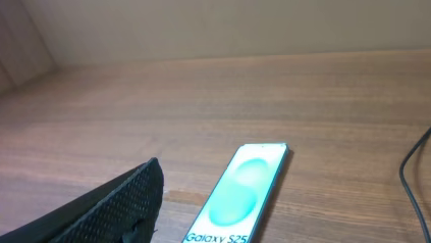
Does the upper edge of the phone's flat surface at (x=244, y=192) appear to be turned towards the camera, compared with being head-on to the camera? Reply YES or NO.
NO
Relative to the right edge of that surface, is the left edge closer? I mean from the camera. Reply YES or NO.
NO
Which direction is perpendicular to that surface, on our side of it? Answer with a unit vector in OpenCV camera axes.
[-0.33, -0.82, -0.47]
